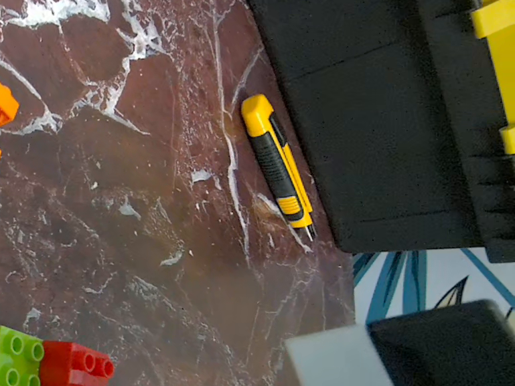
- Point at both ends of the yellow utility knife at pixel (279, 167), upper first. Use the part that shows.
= (251, 97) and (309, 240)
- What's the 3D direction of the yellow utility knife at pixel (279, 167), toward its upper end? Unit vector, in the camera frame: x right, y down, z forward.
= x=-0.30, y=-0.80, z=-0.52
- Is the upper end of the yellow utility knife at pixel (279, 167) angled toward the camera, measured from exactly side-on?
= yes
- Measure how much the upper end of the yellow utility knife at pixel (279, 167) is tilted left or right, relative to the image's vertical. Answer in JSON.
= {"direction": "left", "degrees": 22}
